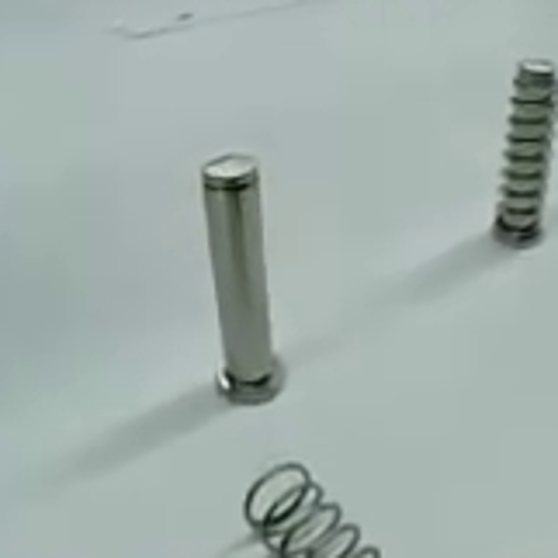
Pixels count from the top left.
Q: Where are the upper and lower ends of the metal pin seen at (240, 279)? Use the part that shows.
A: (230, 157) and (252, 402)
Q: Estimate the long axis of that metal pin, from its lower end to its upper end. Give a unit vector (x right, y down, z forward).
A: (-0.04, -0.82, -0.57)
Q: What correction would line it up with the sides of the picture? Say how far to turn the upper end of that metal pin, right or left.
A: Turn it 5° right.
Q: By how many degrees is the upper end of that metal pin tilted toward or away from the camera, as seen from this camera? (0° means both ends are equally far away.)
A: 36° toward.
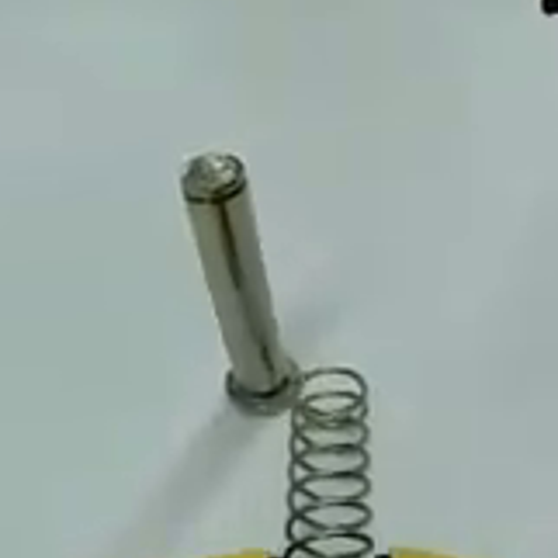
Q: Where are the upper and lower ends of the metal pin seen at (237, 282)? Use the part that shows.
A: (205, 153) and (273, 411)
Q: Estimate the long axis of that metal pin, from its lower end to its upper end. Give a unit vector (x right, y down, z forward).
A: (-0.16, -0.73, -0.66)
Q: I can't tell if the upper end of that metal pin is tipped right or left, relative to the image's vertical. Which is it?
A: Left.
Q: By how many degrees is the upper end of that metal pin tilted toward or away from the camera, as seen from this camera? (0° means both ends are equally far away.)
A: 43° toward.
